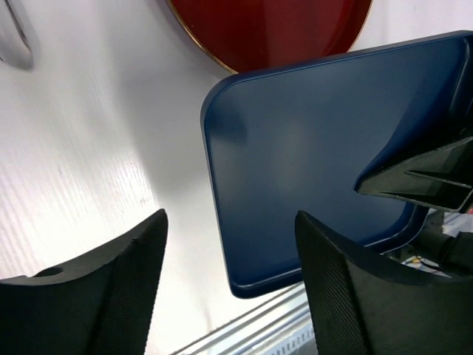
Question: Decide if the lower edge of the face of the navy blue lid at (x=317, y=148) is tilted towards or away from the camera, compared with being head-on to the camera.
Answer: away from the camera

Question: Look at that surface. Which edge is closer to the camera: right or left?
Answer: the left edge

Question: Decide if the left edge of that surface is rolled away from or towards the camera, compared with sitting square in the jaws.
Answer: towards the camera

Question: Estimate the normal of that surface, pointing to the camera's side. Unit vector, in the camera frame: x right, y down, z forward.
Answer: x=0.31, y=0.51, z=-0.80

